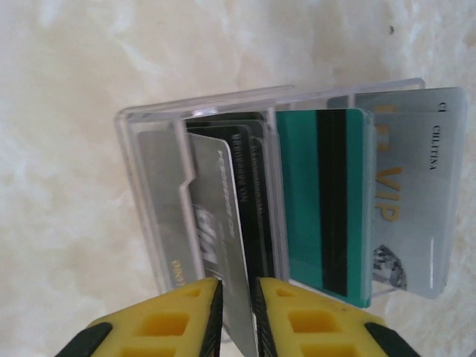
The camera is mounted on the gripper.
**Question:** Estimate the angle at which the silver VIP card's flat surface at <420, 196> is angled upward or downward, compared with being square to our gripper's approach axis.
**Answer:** upward by 3°

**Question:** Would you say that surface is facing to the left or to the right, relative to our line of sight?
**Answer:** to the left

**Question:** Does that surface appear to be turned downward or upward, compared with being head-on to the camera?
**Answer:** downward

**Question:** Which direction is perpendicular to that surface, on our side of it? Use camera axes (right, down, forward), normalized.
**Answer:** (-0.63, 0.30, -0.72)

